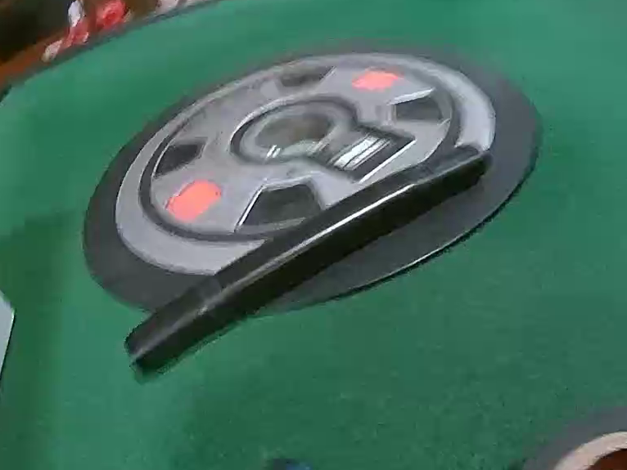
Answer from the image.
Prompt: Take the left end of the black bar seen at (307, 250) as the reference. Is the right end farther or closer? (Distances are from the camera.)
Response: farther

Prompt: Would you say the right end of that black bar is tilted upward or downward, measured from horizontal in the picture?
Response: up

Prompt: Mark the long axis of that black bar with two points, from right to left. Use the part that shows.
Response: (492, 152) and (132, 362)

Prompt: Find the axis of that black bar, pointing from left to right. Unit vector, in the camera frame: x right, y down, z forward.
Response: [0.86, -0.48, 0.20]

